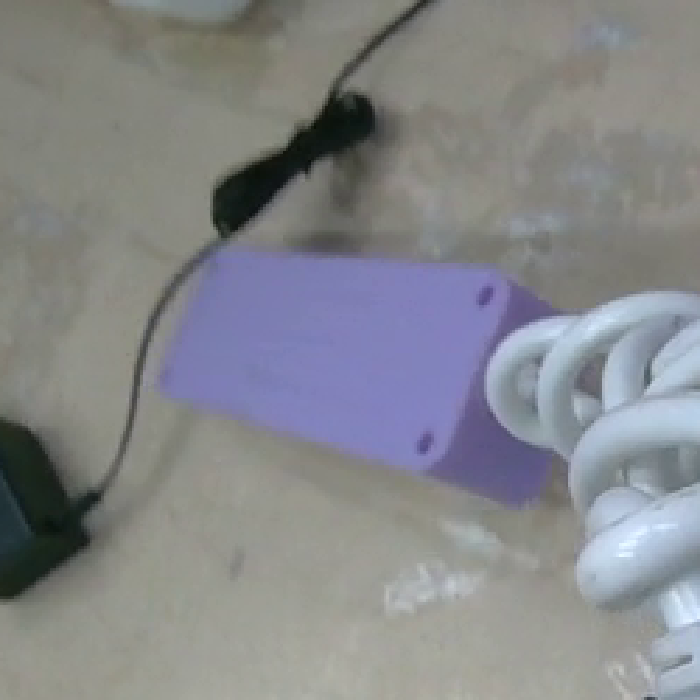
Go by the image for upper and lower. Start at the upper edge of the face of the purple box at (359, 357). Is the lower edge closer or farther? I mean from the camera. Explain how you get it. Normal (right, down, forward): (-0.78, -0.39, -0.49)
Result: Closer.
